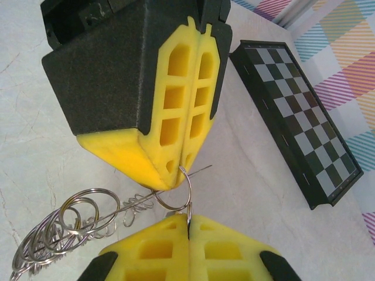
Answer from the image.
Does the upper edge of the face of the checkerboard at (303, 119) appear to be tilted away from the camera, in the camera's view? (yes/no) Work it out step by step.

Normal (right, down, forward): x=0.50, y=-0.39, z=-0.78
Result: Yes.

